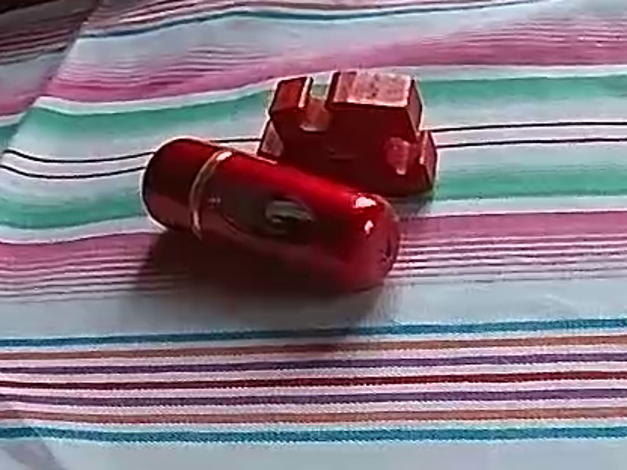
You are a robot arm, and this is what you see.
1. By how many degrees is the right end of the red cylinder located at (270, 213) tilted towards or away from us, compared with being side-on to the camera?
towards by 31°
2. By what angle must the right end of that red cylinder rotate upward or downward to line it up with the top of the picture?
turn it up by 19°
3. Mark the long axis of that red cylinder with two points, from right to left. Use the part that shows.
(396, 258) and (143, 170)
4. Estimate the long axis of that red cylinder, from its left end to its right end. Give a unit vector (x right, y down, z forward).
x=0.84, y=0.30, z=-0.45
